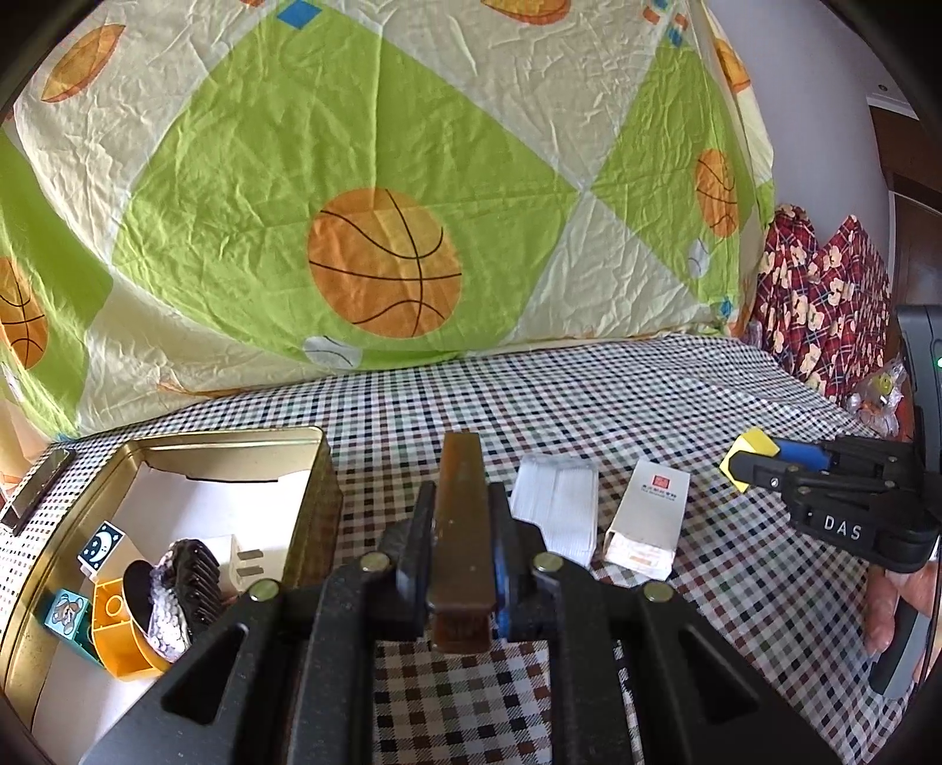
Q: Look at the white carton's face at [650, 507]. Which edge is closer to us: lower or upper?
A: lower
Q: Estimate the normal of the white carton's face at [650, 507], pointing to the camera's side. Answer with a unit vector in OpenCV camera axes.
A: x=0.00, y=-0.90, z=-0.44
